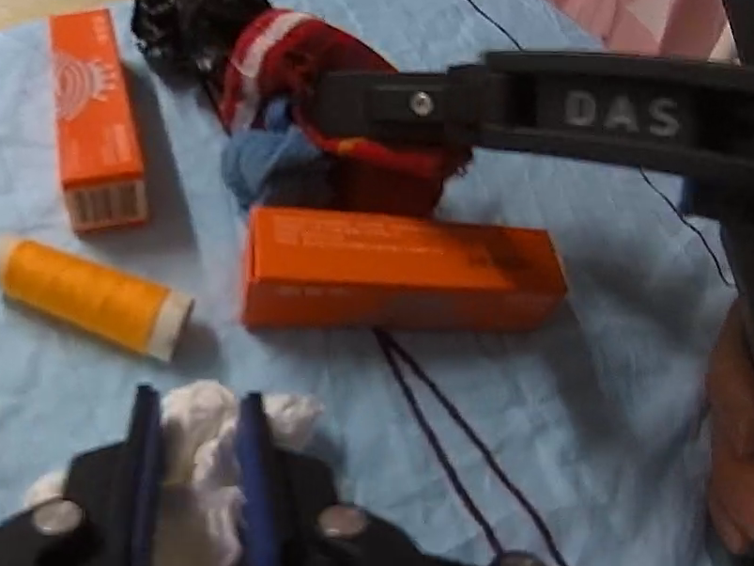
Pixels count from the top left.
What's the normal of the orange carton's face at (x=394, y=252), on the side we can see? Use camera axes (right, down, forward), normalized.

[0.29, -0.52, -0.80]

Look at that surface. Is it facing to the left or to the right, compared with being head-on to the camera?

Right

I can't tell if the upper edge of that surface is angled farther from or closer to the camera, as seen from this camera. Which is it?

Farther

